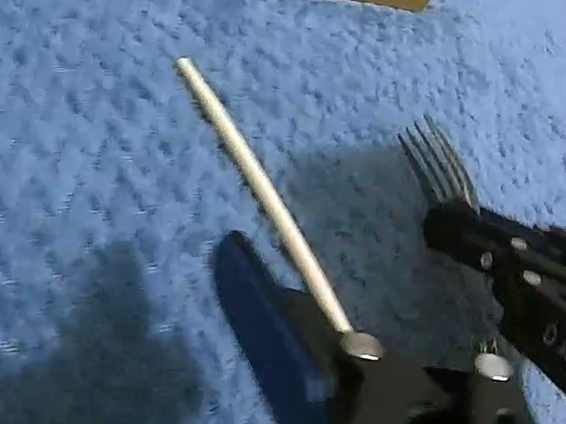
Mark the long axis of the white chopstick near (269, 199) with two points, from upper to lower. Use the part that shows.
(179, 58) and (347, 344)
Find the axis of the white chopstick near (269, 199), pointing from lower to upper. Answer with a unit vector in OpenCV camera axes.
(-0.52, -0.85, 0.09)
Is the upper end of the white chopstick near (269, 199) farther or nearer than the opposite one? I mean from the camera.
farther
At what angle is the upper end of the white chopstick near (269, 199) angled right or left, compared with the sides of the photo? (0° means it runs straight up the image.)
left by 31°
